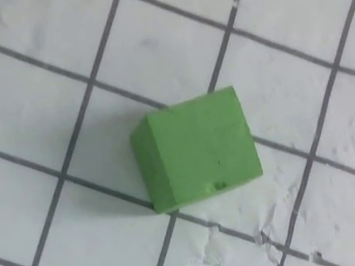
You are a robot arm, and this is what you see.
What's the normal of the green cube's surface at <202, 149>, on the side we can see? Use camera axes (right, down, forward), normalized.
x=0.24, y=-0.23, z=-0.94

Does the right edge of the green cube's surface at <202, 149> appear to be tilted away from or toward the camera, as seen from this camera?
away

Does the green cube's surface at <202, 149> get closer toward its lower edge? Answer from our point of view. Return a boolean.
true

